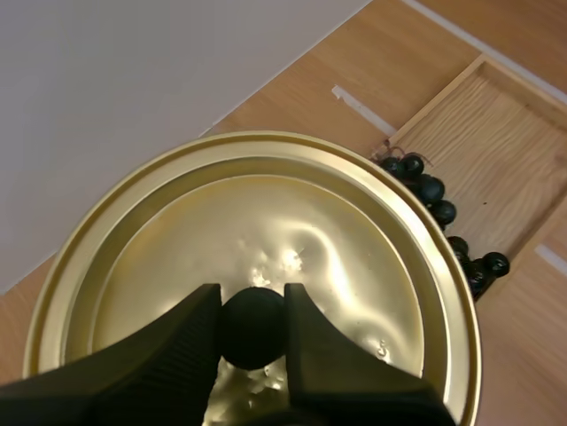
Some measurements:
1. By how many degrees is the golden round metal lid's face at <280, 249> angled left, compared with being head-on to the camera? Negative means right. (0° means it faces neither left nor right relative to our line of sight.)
1
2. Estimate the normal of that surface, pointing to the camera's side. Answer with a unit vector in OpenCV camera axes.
x=-0.01, y=-0.23, z=-0.97
